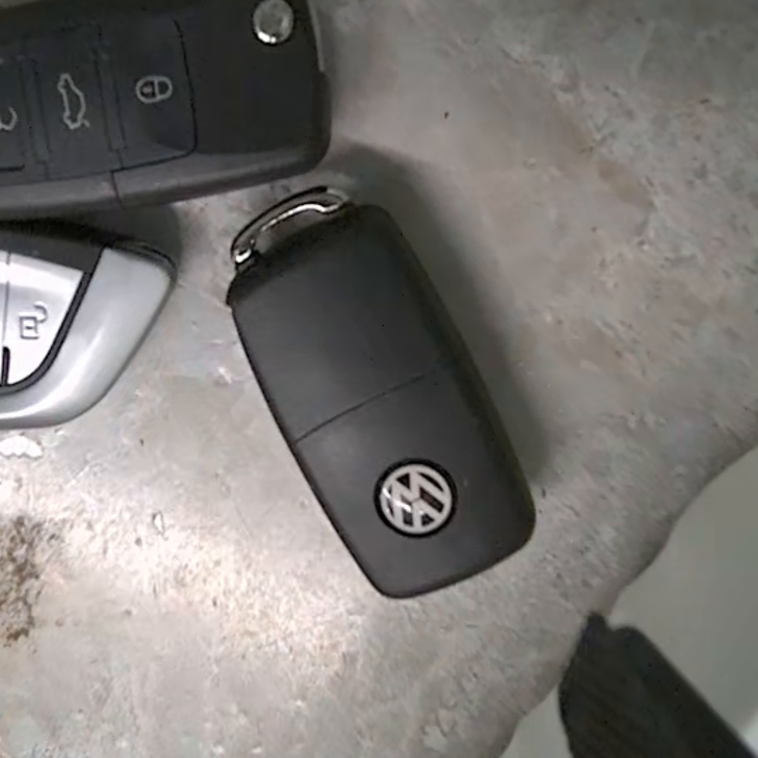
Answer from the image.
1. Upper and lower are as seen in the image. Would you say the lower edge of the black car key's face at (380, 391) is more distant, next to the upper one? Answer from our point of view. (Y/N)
Y
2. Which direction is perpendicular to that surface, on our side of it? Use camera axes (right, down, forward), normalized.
[0.04, 0.23, -0.97]
